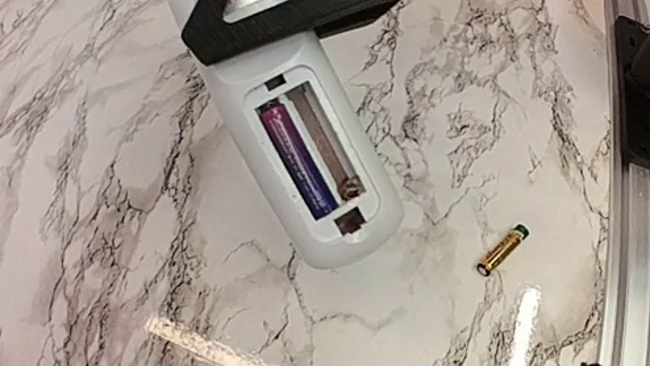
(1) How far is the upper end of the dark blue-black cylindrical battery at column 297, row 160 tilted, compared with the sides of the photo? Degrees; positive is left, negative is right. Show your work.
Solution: Ends: upper column 268, row 104; lower column 327, row 214
Result: 28
